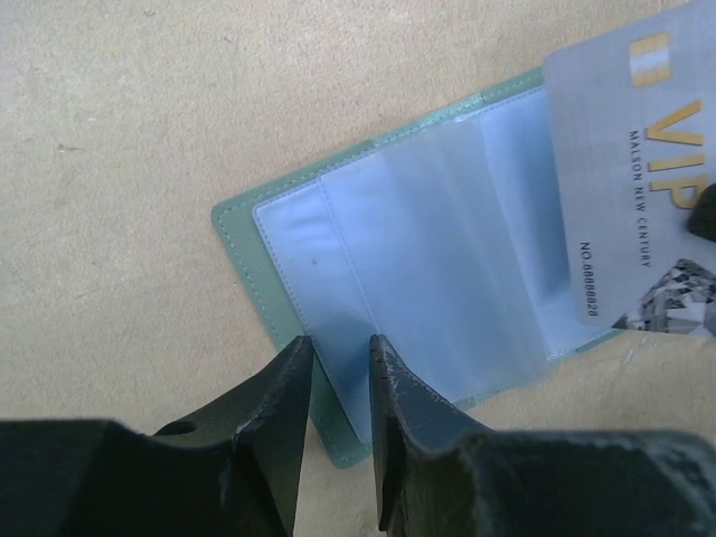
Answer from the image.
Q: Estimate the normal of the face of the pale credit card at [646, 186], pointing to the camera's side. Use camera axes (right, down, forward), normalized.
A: x=-0.64, y=0.27, z=-0.72
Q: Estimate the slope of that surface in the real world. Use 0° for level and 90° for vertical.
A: 49 degrees.
